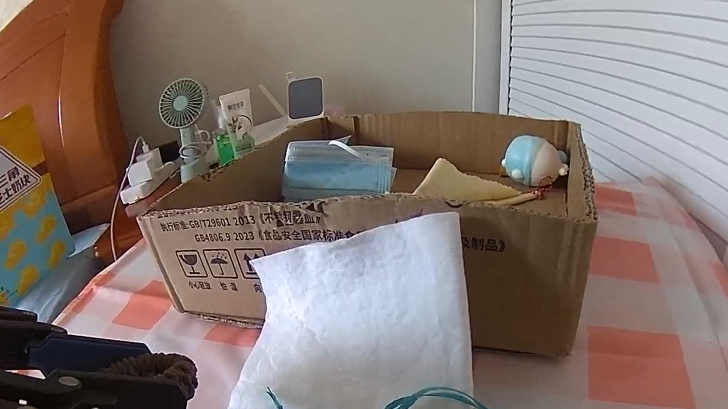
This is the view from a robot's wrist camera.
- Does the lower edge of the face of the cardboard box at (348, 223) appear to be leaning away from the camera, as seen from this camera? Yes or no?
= Yes.
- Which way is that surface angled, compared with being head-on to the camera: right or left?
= Left.
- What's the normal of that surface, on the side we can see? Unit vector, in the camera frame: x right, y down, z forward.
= x=-0.36, y=0.40, z=-0.84
